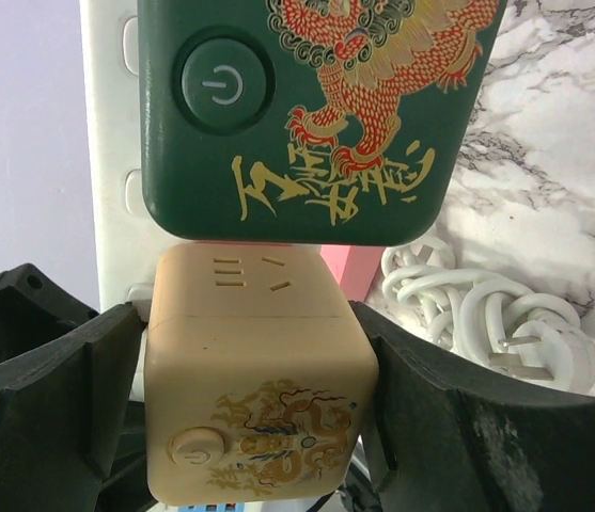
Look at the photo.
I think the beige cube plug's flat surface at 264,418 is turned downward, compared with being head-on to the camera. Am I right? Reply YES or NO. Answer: YES
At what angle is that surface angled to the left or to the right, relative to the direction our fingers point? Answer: 6° right
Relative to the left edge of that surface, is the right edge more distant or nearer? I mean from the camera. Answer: more distant
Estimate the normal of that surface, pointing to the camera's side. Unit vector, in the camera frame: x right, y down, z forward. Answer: [0.19, 0.40, -0.90]
